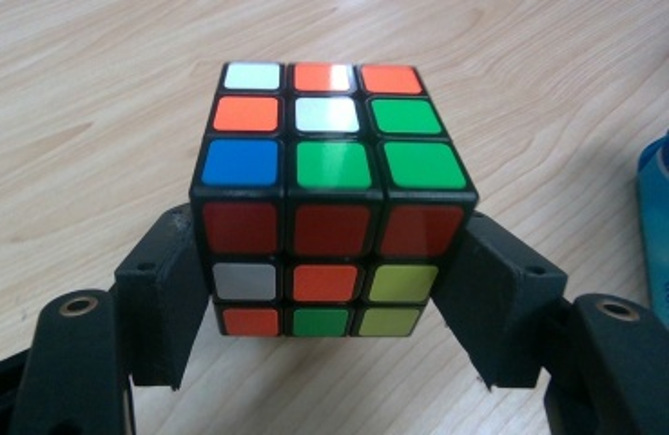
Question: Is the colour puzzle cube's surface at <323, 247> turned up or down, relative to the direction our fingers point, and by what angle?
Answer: down by 25 degrees

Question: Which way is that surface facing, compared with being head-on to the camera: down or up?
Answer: down

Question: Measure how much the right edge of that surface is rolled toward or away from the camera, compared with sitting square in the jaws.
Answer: away from the camera by 1 degree

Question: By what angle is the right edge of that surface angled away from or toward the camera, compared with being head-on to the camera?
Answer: away from the camera by 7 degrees

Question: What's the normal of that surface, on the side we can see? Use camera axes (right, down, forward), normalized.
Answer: x=0.11, y=0.67, z=-0.73

